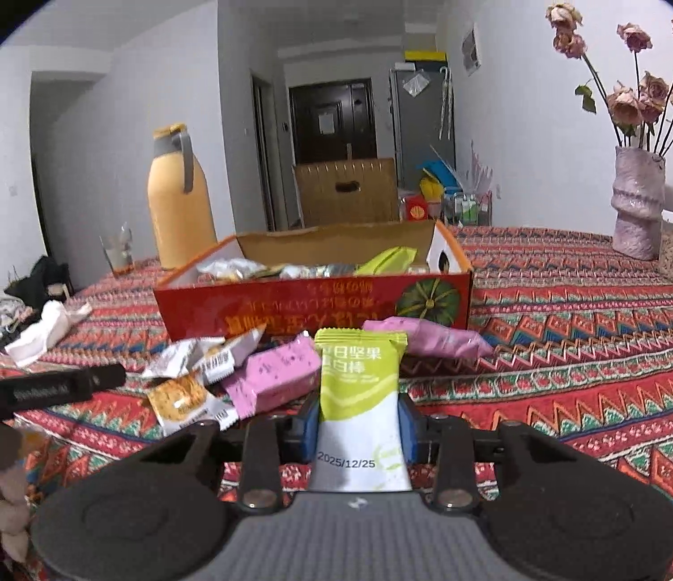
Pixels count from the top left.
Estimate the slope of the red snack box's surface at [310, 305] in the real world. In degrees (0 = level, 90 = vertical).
87 degrees
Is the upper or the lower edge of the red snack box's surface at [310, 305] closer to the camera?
Upper
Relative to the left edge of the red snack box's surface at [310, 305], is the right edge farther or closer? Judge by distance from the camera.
Closer
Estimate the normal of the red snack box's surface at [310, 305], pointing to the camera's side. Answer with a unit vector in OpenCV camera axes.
x=-0.14, y=0.44, z=-0.89
